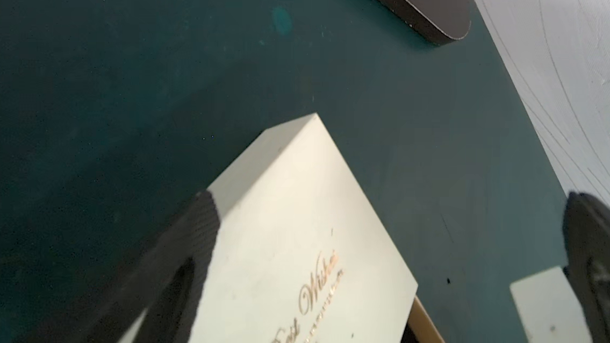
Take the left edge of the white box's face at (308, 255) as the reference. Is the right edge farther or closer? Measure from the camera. farther
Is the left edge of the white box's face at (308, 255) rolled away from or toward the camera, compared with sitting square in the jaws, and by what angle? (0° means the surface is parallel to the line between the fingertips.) 53° toward
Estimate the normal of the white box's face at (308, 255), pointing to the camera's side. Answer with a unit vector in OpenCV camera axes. (0.65, -0.14, -0.74)
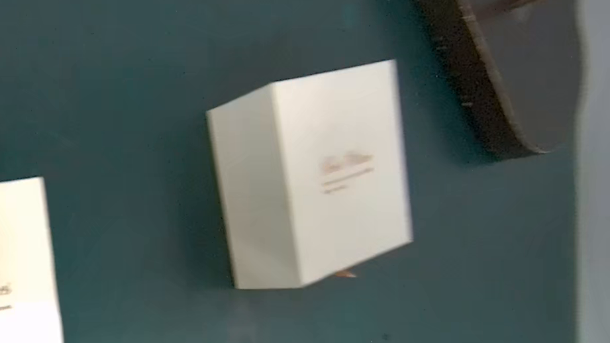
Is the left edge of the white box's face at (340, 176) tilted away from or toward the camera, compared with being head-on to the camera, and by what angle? 59° toward
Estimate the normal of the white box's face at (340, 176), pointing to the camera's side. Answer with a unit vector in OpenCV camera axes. (0.82, -0.17, -0.55)
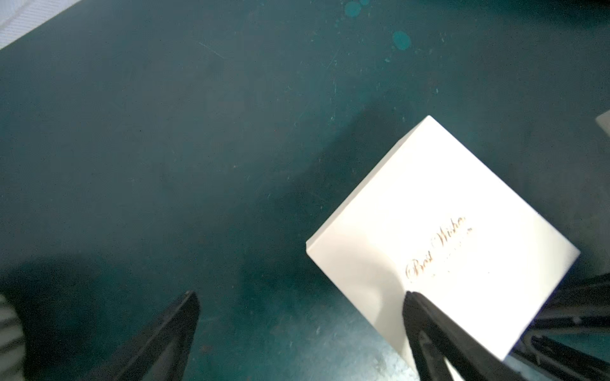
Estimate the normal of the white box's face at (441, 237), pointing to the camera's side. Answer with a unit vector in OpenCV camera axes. (-0.02, -0.17, -0.99)
